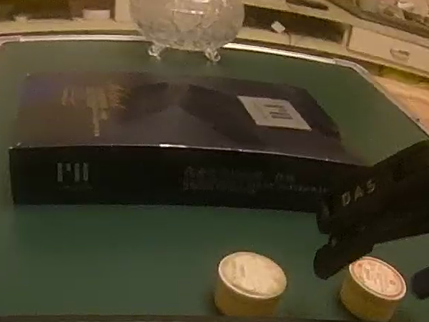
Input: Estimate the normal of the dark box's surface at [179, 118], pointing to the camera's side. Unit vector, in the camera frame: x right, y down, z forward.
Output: x=0.16, y=-0.87, z=-0.46
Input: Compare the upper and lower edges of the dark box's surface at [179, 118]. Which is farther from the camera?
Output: upper
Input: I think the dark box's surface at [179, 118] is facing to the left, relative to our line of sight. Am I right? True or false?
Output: false
